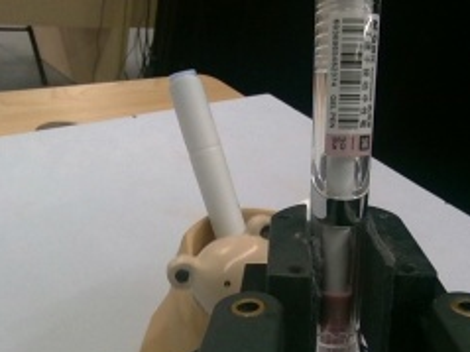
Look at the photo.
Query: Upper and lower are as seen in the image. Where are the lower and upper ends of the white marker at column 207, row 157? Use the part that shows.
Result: column 231, row 236 and column 182, row 71
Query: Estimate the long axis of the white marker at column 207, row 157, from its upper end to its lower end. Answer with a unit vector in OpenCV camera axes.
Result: [0.27, 0.96, 0.06]
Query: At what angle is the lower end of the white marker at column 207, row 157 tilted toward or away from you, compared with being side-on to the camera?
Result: 0 deg
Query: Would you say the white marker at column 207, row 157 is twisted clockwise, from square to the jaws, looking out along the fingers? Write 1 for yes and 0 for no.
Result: 0
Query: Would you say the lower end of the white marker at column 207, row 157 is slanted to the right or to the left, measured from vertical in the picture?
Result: Right
